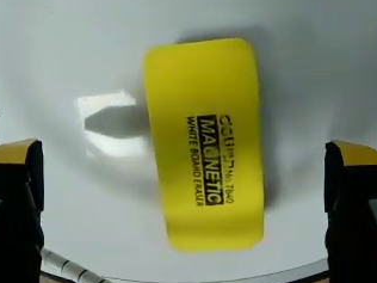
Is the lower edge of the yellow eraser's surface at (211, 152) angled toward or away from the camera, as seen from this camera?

Away from the camera

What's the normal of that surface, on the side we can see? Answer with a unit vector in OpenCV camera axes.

x=-0.10, y=0.29, z=-0.95

